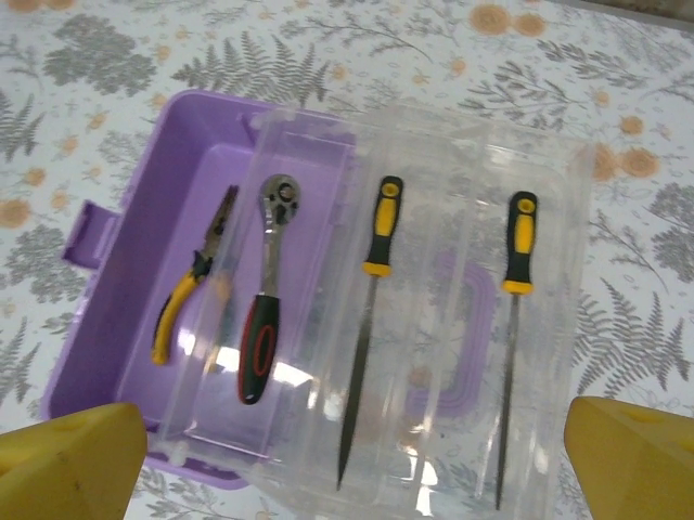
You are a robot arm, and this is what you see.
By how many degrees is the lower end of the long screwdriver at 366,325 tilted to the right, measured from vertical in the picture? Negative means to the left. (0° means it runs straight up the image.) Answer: -10
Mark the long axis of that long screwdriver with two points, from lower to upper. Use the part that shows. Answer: 336,490 and 393,176
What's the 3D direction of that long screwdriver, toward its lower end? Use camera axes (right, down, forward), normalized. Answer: [-0.19, 0.96, -0.19]
